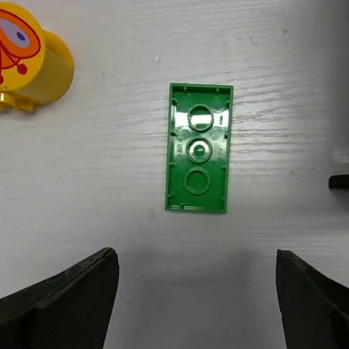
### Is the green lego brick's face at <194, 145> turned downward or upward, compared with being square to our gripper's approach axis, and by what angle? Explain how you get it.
Normal (right, down, forward): [-0.11, -0.03, -0.99]
Fingers: [0.07, -0.69, 0.72]
Result: up by 45 deg

